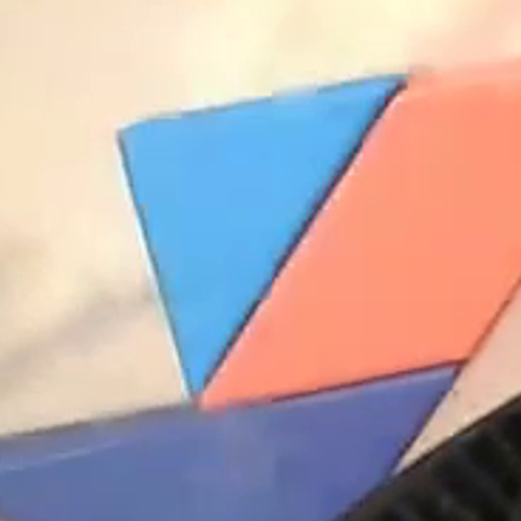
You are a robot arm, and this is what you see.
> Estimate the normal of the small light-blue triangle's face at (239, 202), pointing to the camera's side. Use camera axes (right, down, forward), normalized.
(-0.26, 0.19, -0.95)
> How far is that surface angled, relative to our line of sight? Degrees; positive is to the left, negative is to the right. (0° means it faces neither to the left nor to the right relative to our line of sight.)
16
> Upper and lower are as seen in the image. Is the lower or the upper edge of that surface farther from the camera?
Lower.
